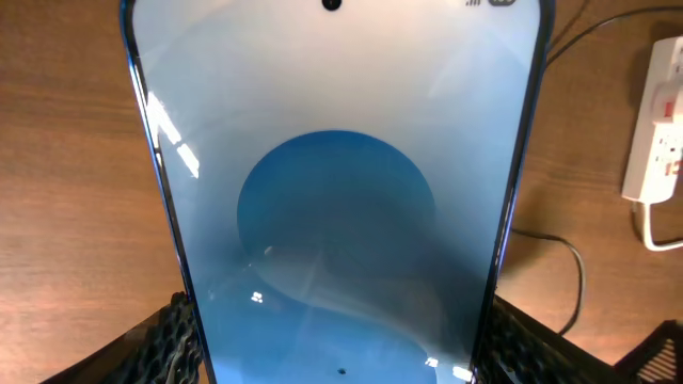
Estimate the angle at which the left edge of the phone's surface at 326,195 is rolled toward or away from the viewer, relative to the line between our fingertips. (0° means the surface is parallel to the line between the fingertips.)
away from the viewer by 1°
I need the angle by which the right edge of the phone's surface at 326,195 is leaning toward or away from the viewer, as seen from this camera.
toward the viewer by 4°
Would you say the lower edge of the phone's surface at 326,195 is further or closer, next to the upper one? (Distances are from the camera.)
further
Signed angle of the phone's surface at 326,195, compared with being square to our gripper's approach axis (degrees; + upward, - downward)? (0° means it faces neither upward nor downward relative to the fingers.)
4
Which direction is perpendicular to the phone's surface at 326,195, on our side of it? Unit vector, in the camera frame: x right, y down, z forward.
[-0.02, 0.38, -0.92]
